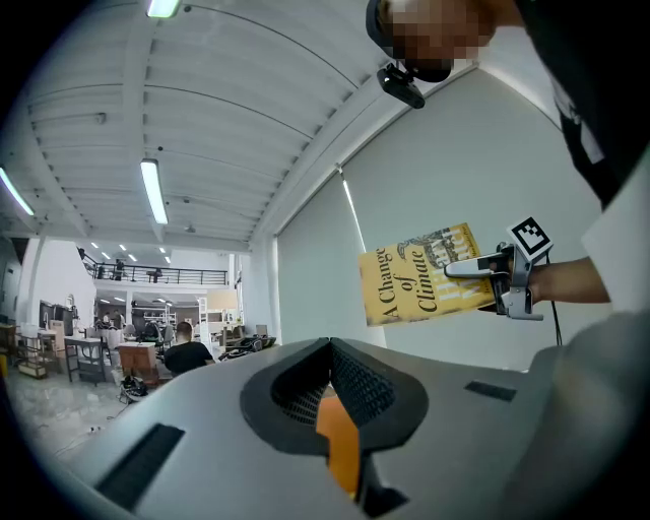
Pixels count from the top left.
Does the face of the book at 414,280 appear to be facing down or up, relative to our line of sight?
up

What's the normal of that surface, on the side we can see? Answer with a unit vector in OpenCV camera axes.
[-0.63, -0.29, -0.72]

